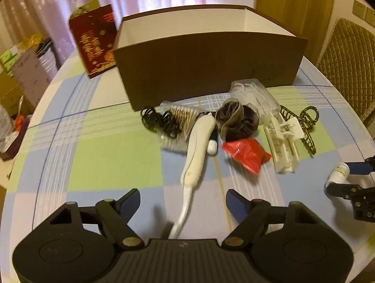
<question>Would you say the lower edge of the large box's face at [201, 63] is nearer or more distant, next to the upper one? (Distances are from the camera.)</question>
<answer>more distant</answer>
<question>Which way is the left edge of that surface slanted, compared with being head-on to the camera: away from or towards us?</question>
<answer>towards</answer>
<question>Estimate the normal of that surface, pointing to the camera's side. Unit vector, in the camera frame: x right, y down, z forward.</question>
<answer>(0.24, 0.79, -0.57)</answer>
